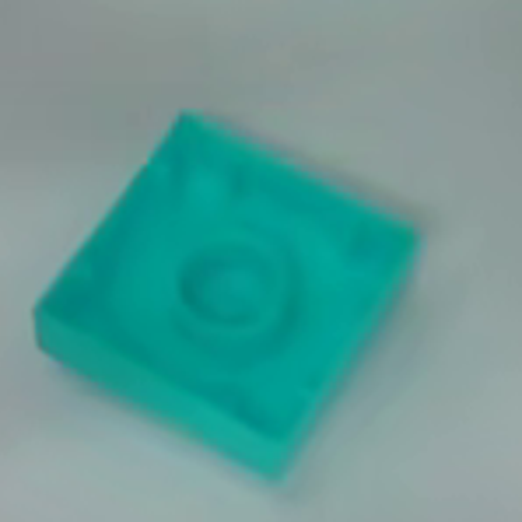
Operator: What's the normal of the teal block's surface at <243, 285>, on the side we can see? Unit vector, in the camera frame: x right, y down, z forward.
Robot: [0.04, -0.47, -0.88]
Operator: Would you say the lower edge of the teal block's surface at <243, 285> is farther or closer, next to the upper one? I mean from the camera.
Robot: Closer.
